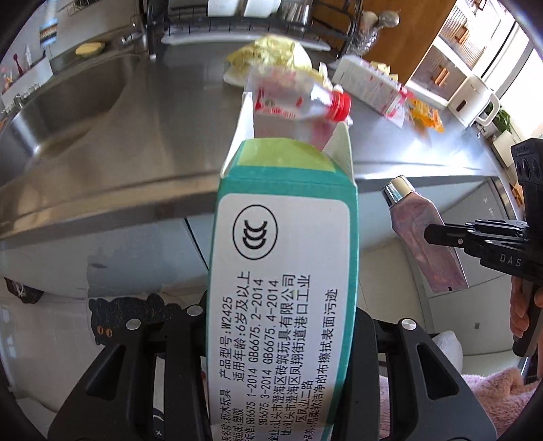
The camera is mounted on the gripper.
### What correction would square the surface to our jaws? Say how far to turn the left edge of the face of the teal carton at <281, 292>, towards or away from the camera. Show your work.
Normal (right, down, forward): [-0.05, -0.23, -0.97]
Line between the fingertips: [1.00, 0.01, 0.01]
Result: Turn it 4° towards the camera

